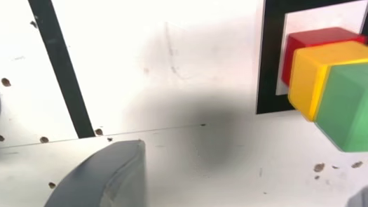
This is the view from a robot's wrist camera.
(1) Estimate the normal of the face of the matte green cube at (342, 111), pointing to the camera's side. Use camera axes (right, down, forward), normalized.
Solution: (-0.98, 0.11, -0.14)
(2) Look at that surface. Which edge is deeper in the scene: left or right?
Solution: the left edge
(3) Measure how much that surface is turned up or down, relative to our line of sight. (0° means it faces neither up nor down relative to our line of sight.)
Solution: 7° down
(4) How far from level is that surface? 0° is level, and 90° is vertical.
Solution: 84°
